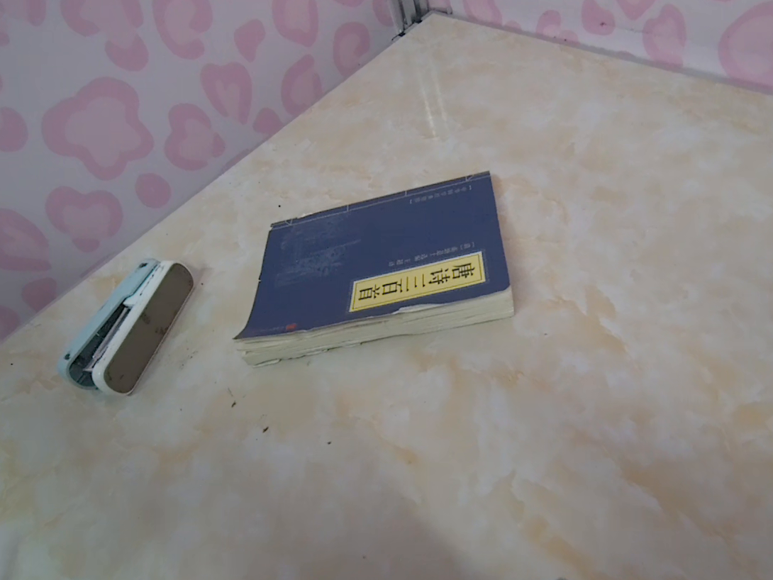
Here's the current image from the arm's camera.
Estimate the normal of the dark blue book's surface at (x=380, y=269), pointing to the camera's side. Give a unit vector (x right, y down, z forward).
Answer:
(-0.32, -0.69, -0.66)
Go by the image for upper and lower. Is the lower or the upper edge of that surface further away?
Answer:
The upper edge.
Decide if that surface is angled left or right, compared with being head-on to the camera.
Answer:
Left.
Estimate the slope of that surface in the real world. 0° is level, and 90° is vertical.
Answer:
5°.
